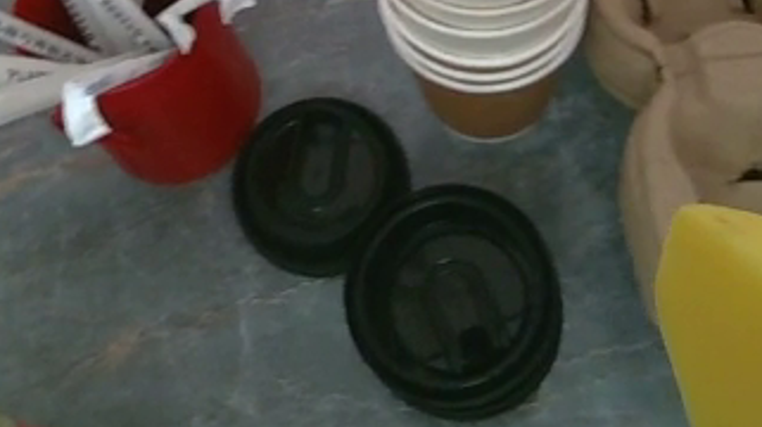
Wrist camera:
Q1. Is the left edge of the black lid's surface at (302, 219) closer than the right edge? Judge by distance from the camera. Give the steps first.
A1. Normal (right, down, forward): (-0.12, -0.30, -0.95)
Result: No

